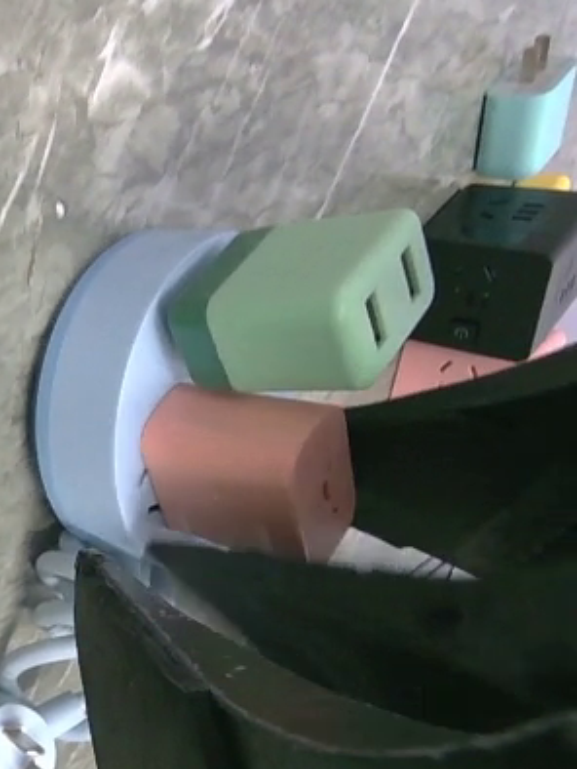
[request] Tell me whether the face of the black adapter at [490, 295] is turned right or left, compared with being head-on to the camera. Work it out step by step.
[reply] Normal (right, down, forward): (-0.48, 0.51, -0.71)
Result: left
